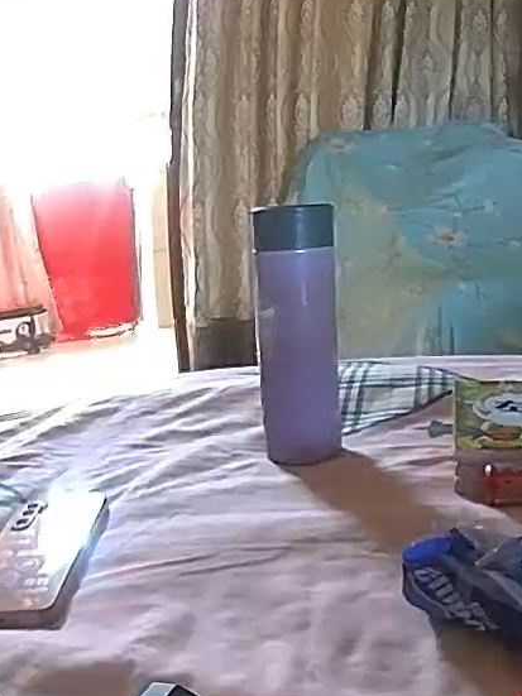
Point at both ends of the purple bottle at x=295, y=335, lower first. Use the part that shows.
x=305, y=464 and x=289, y=205
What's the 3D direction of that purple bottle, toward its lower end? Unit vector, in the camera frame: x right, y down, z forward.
[0.08, 0.99, 0.12]
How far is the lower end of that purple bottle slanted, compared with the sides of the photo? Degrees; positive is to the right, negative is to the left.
4
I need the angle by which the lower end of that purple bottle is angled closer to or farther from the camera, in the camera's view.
6° farther
